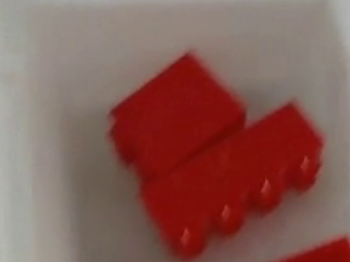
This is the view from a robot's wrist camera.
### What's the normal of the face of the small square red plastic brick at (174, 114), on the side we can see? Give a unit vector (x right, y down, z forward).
(-0.13, -0.36, -0.92)

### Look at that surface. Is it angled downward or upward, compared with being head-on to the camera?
up

